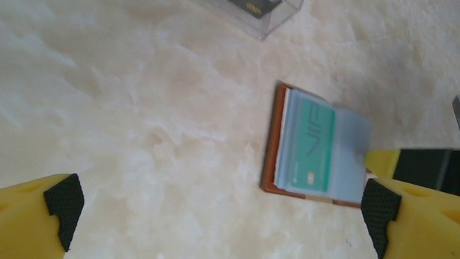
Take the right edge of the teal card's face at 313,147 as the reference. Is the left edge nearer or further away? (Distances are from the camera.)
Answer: Nearer.
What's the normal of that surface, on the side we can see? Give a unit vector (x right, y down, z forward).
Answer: (0.55, 0.00, -0.83)
